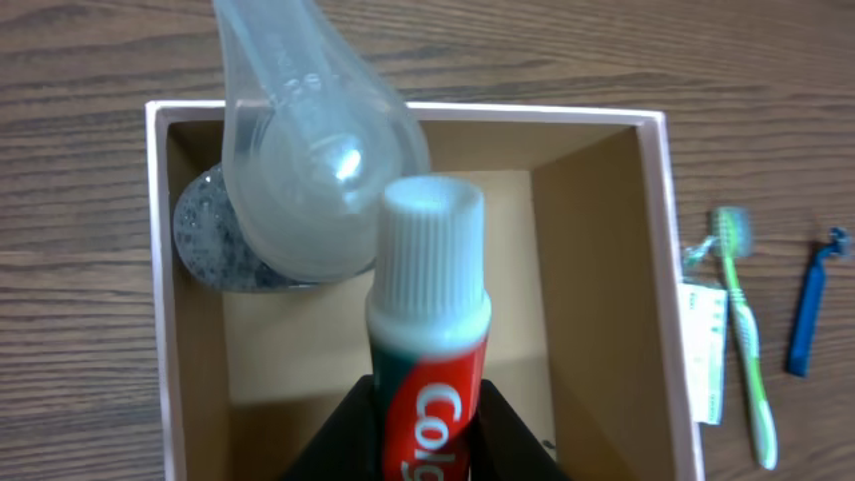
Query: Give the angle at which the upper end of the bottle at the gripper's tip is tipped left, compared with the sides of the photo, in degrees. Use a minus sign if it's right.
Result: 0
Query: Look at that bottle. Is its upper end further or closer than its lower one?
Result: Closer
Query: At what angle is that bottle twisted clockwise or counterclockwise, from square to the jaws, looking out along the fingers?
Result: 0°
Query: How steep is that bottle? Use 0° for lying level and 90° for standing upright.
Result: 21°
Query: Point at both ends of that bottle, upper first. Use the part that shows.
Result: x=429, y=177 and x=429, y=480
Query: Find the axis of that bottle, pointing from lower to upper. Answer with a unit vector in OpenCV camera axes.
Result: [0.00, -0.95, -0.31]
